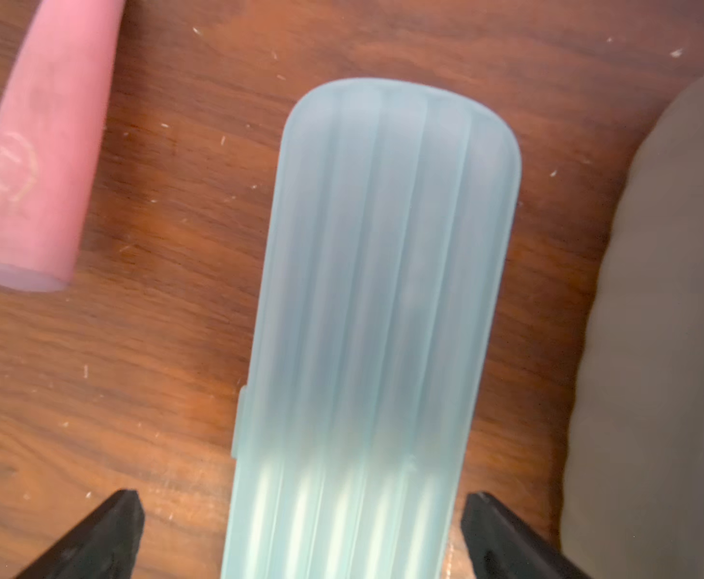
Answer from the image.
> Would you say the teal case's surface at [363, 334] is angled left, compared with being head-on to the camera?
nope
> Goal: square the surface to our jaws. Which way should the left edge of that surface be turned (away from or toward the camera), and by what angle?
0°
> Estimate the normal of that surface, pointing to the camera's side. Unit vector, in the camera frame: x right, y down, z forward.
[0.15, 0.01, -0.99]
